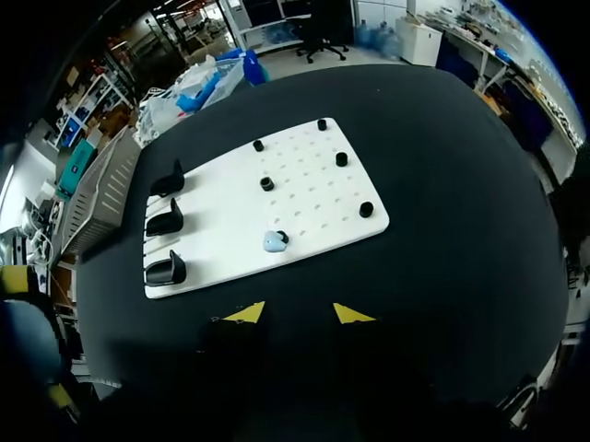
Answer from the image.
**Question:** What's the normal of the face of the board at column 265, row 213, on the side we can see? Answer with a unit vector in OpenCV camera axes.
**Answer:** (-0.19, -0.35, -0.92)

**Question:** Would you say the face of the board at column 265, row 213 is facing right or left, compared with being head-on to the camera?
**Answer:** left

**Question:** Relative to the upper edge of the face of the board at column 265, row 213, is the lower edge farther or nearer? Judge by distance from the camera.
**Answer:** nearer

